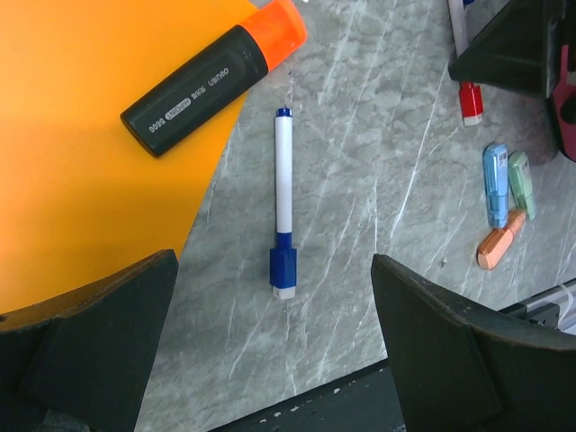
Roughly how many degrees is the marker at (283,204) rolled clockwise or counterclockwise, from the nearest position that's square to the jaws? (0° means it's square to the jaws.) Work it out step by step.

Ends: upper (284,108); lower (283,299)
Axis, lower to upper (right, down, forward): (0.01, -0.99, -0.11)
Fingers: (0.01, -0.77, 0.64)
Result: 0°.

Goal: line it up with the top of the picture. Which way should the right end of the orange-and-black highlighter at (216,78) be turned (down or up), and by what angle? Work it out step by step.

Ends: right (298,12); left (138,141)
Result: Turn it 39° down.

